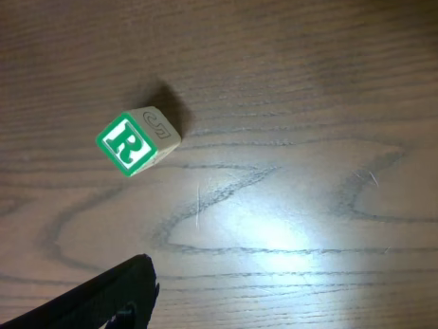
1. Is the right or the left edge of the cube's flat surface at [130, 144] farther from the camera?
left
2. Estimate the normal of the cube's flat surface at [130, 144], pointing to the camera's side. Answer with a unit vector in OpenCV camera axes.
x=-0.34, y=0.26, z=-0.90
